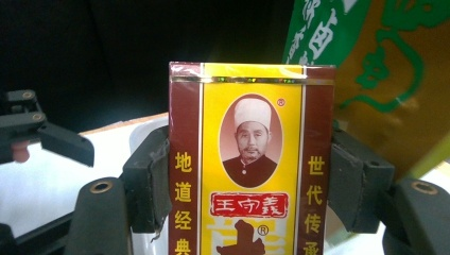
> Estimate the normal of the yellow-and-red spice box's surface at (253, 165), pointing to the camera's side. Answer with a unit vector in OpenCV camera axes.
x=0.01, y=0.08, z=-1.00
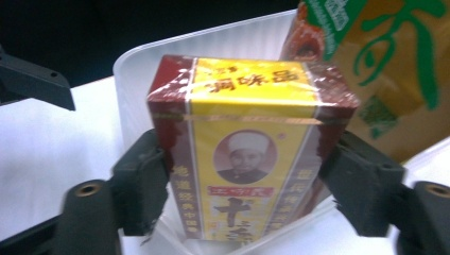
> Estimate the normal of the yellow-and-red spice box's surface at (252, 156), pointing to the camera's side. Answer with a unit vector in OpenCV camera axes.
x=-0.02, y=0.67, z=-0.74
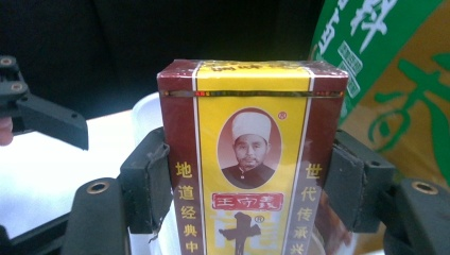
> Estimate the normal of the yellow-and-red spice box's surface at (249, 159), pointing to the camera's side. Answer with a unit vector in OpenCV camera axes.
x=0.00, y=0.36, z=-0.93
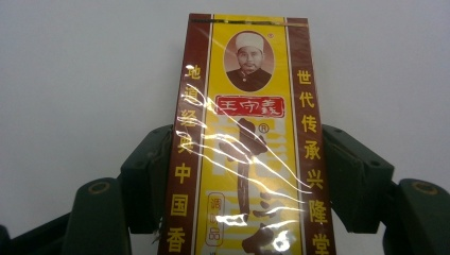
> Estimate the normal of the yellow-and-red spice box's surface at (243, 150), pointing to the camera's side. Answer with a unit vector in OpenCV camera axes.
x=0.02, y=-0.34, z=-0.94
